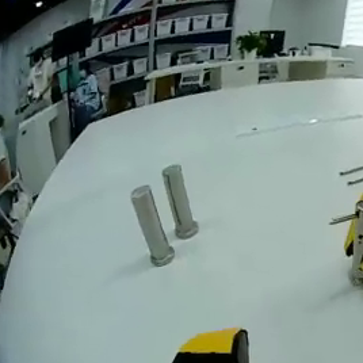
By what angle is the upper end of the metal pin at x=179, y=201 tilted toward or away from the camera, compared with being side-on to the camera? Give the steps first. Ends: upper x=170, y=165; lower x=189, y=237
Axis, lower to upper (right, down, forward): [-0.23, -0.89, -0.39]
Result: 27 degrees toward.
